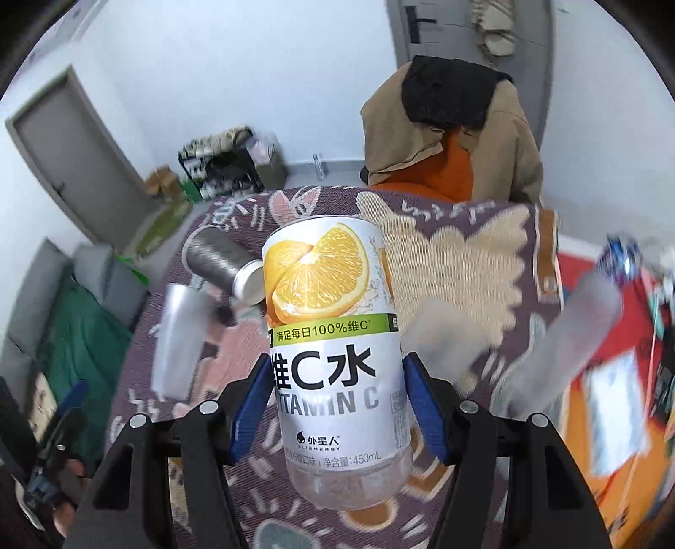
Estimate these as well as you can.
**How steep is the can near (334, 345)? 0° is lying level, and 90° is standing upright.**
20°

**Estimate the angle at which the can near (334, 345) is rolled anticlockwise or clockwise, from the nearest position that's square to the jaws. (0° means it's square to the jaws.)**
8° anticlockwise

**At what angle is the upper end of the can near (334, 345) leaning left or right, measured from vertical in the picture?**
7° left

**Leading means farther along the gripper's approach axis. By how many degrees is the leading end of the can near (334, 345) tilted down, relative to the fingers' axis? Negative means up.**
-63

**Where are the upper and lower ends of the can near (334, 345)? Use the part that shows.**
(319, 216) and (350, 472)

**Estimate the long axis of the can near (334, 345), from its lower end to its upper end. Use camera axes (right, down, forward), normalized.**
[-0.12, -0.96, 0.26]

